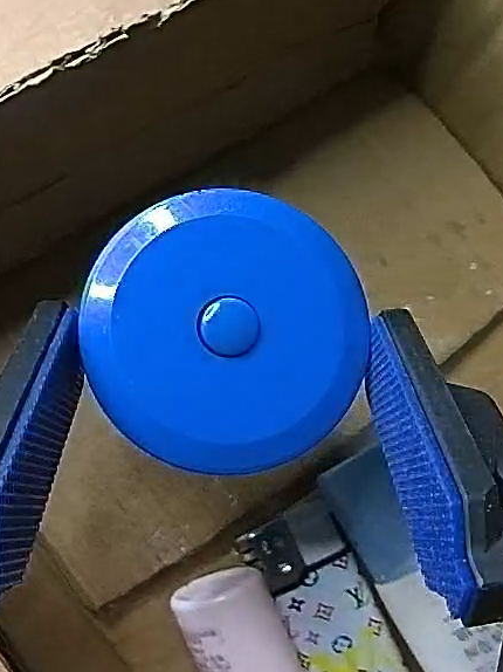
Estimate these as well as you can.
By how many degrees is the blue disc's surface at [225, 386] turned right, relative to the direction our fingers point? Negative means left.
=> 5
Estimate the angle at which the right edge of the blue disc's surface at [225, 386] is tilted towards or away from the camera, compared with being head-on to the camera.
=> 5° away
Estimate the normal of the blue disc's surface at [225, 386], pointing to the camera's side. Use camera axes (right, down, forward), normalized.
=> [0.12, -0.06, -0.99]
